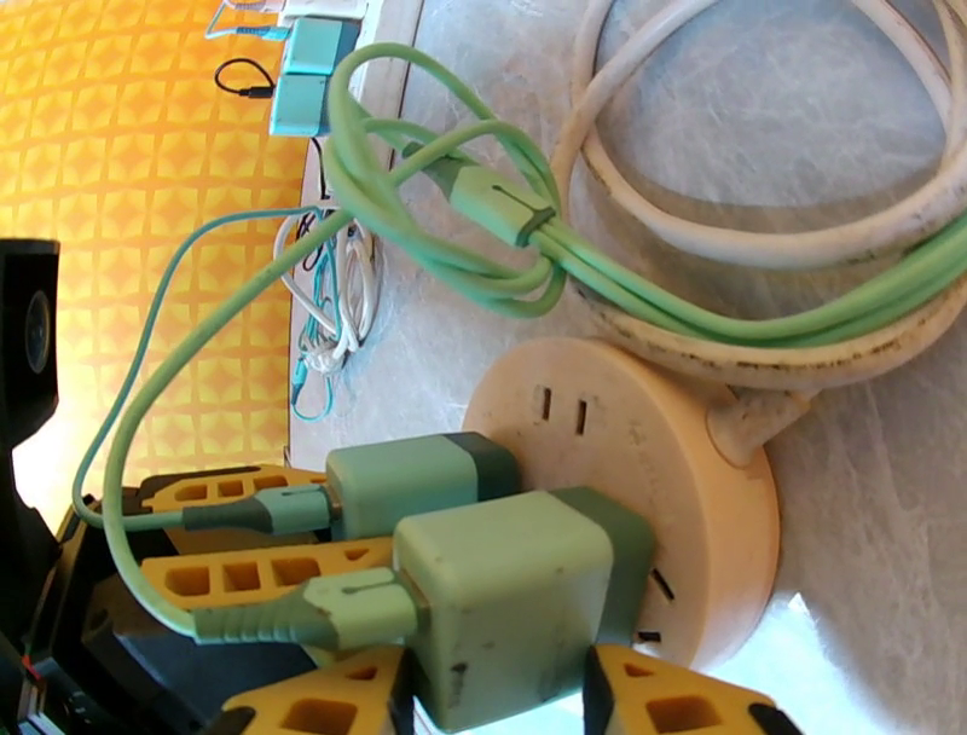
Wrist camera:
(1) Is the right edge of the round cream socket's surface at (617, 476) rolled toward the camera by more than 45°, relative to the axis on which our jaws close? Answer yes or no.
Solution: yes
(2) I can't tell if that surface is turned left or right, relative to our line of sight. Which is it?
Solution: left
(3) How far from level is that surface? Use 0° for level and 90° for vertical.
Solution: 1°
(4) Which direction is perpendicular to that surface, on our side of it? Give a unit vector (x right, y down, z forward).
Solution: x=-0.85, y=0.05, z=-0.52
